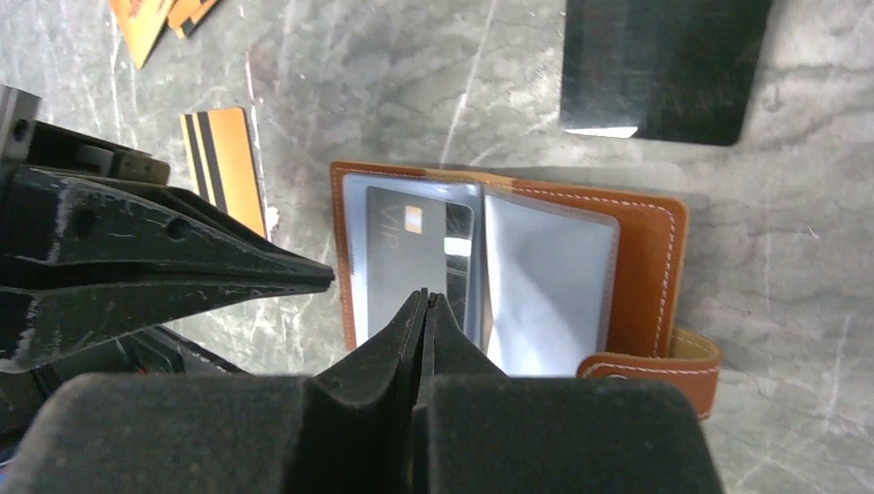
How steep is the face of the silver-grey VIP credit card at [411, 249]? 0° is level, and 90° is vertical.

1°.

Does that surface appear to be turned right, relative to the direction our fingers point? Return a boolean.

False

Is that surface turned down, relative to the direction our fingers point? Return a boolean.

False

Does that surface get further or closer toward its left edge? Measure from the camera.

Further.

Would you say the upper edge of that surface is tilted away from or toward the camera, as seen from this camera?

Toward.

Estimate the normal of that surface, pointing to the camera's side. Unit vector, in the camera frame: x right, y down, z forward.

x=-0.57, y=0.28, z=-0.77

